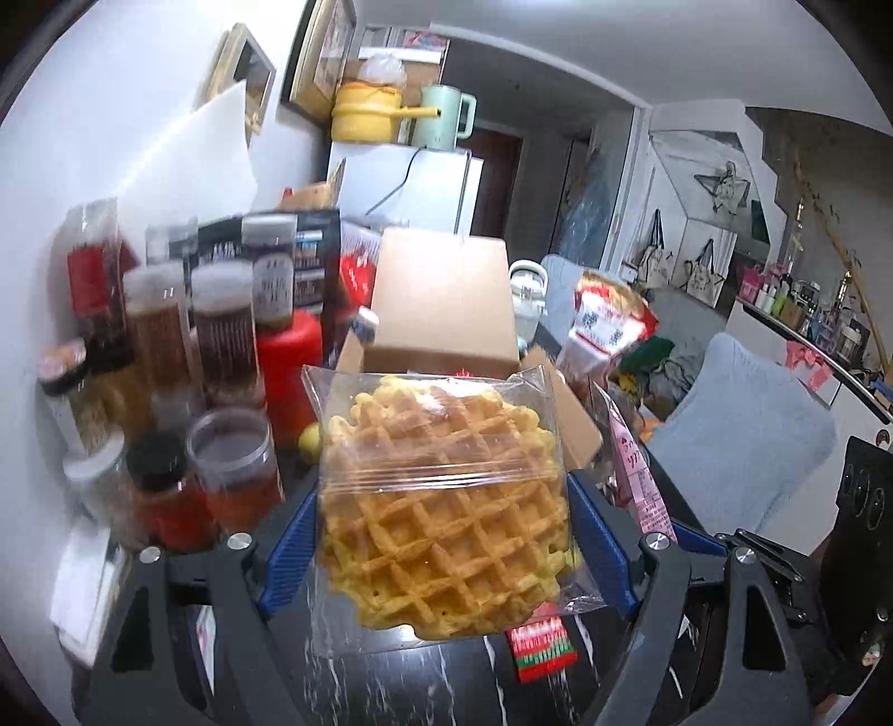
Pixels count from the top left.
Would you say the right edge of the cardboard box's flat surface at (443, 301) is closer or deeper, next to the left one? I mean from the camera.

Deeper

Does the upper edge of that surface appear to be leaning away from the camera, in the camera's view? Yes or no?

Yes

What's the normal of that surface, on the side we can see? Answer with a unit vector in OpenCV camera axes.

x=0.20, y=-0.42, z=-0.88

